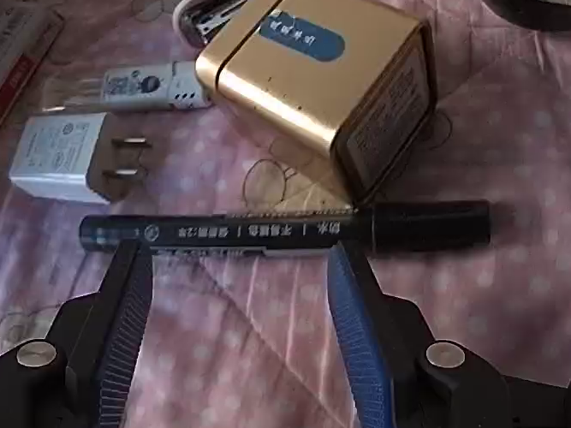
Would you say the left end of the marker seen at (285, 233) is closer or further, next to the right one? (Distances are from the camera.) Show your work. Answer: Ends: left (80, 230); right (490, 223)
Axis, right to left (right, down, forward): [-0.96, 0.02, 0.28]
Result: Further.
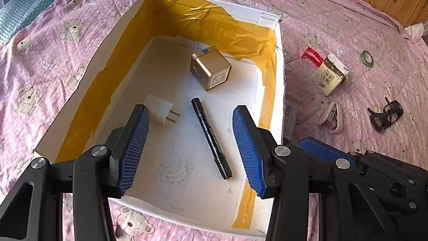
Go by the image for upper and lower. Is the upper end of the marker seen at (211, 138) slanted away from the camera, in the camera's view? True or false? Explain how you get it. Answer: Ends: upper (194, 98); lower (228, 178)
Axis, lower to upper (right, down, forward): [-0.39, -0.87, 0.29]
Result: True.
